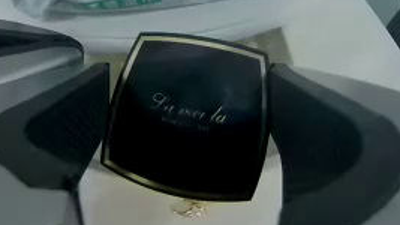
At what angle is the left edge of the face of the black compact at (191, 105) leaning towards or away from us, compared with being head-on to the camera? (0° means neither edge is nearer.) 2° away from us
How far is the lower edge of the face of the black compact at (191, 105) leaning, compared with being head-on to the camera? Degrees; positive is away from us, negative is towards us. 2
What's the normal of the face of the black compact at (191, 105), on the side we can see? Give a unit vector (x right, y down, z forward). [0.01, 0.07, -1.00]
